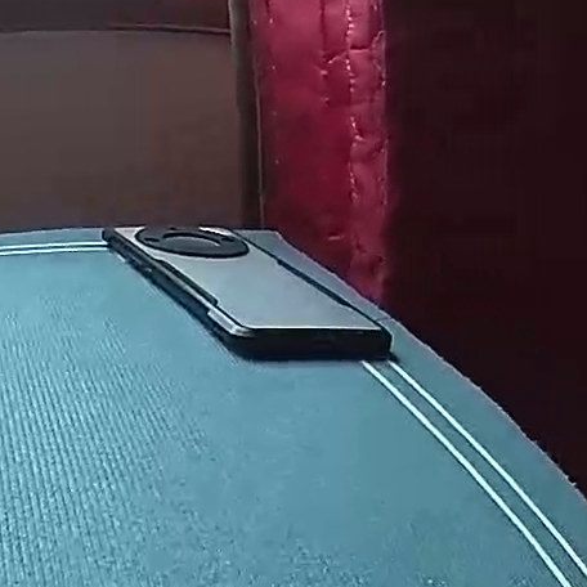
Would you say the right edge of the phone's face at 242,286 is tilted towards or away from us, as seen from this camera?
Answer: away from us
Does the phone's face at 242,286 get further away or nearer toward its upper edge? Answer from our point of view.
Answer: further away
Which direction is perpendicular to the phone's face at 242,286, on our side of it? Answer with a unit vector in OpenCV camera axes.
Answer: [0.16, -0.94, -0.30]
